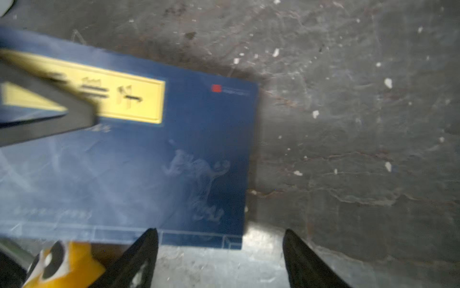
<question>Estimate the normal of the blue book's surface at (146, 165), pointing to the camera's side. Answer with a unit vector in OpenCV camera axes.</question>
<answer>(0.17, -0.02, -0.99)</answer>
